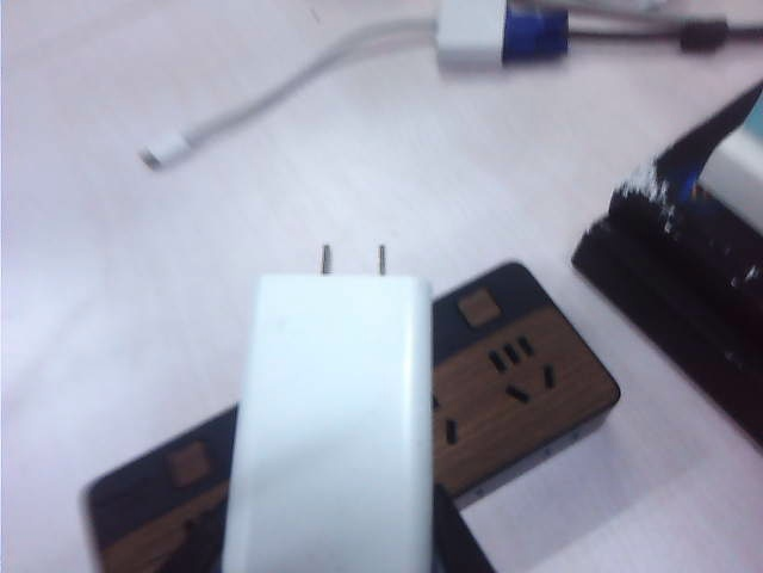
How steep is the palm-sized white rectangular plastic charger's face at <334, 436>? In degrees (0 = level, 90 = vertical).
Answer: 7 deg
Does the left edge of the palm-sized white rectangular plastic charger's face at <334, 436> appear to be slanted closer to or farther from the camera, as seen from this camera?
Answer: farther from the camera
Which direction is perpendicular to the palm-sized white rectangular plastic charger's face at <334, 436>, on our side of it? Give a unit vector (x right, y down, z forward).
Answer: x=-0.07, y=-0.38, z=-0.92
